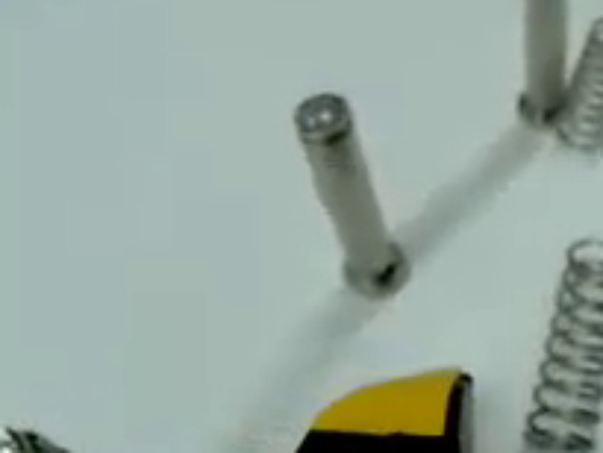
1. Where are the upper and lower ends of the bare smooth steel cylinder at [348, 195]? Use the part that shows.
[315, 95] and [384, 294]
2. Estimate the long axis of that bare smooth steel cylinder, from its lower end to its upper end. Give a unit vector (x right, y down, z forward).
x=-0.27, y=-0.57, z=-0.77
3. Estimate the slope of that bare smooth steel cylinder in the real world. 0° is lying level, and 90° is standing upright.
90 degrees
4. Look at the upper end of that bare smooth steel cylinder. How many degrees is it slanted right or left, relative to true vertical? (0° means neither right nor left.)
0 degrees
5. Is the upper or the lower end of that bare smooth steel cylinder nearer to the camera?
the upper end
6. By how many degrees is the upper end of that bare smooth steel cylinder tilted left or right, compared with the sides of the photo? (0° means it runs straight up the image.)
left by 19 degrees
